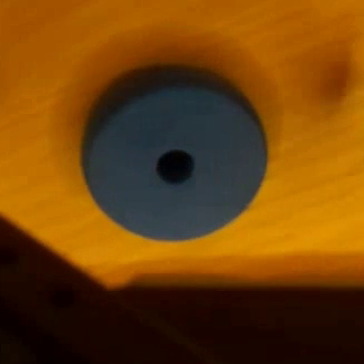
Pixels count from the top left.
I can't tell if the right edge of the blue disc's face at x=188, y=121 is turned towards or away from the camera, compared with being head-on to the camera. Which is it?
away
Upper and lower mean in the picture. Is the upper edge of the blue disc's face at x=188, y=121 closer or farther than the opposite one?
closer
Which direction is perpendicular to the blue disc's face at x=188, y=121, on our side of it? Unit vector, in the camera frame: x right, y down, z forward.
(0.14, 0.52, -0.84)
